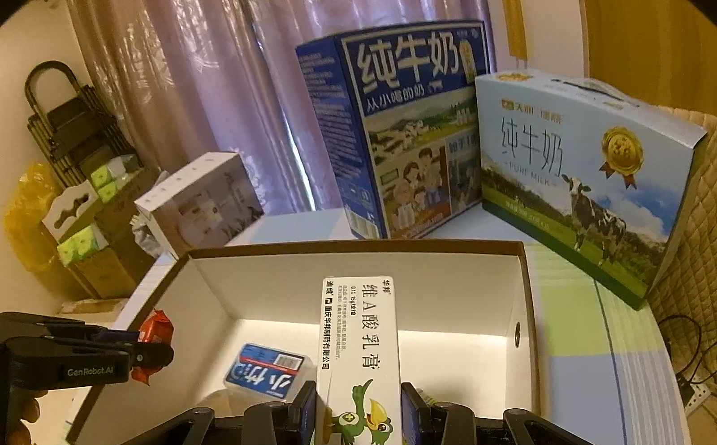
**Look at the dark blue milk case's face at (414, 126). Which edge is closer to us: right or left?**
Left.

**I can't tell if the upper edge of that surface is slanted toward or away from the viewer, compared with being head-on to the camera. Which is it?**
Toward.

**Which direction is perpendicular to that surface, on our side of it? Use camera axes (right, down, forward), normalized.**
[0.54, 0.35, -0.77]

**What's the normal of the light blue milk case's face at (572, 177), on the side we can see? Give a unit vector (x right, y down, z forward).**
[-0.85, 0.42, -0.31]

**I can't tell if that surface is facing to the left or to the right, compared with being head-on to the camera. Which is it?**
Left.

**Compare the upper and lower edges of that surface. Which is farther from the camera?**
Lower.

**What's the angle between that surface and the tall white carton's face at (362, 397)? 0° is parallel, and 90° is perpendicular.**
87°.

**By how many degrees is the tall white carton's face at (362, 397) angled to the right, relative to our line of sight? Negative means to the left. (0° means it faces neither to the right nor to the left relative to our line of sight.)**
-3

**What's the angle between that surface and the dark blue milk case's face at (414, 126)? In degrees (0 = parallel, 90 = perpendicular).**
78°.

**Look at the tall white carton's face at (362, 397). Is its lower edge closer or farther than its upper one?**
Closer.

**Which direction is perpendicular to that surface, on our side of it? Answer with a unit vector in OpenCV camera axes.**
[-0.06, -0.75, -0.65]

